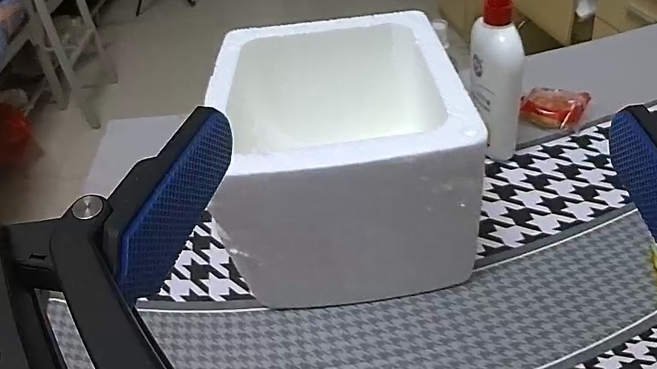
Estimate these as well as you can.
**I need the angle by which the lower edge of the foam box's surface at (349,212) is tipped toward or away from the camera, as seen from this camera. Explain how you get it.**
Normal (right, down, forward): [0.05, 0.72, -0.69]
Result: away by 50°

